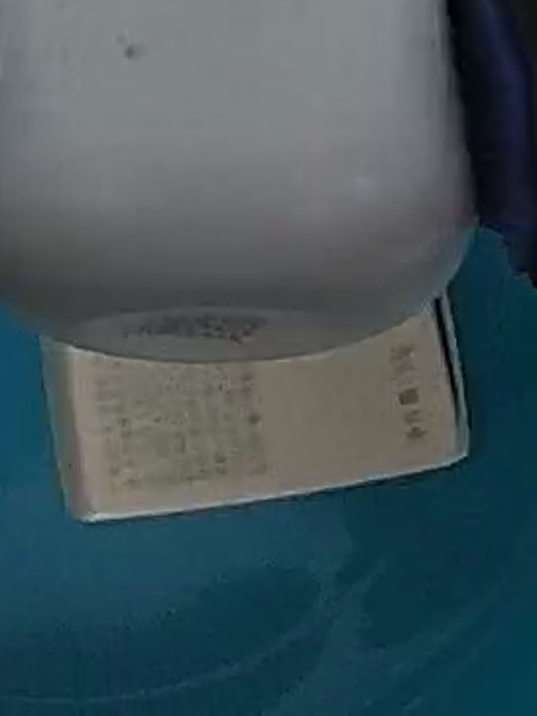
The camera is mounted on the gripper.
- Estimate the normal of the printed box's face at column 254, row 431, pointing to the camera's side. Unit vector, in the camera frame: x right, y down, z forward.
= x=-0.19, y=0.02, z=-0.98
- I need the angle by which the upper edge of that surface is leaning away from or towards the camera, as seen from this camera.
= 5 degrees towards the camera.
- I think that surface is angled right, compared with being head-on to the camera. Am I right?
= No.
